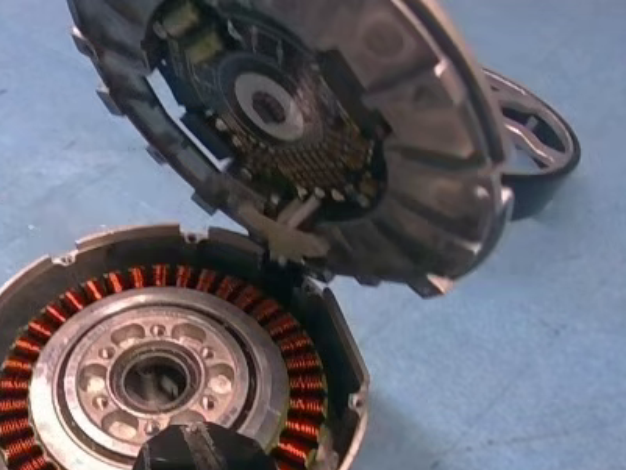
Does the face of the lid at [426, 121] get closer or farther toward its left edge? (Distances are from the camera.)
Farther
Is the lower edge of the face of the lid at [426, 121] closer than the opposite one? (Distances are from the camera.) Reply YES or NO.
NO
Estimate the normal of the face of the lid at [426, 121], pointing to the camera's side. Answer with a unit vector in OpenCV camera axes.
x=-0.67, y=0.65, z=-0.36
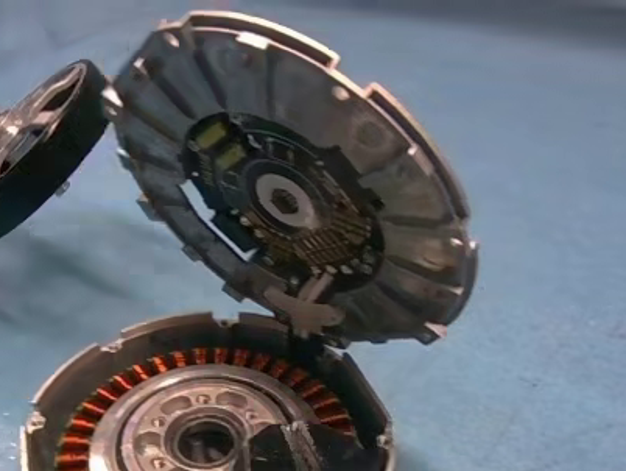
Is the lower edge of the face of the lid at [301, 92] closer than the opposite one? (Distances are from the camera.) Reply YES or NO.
NO
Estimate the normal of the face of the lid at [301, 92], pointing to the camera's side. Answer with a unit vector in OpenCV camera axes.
x=-0.49, y=0.68, z=-0.55
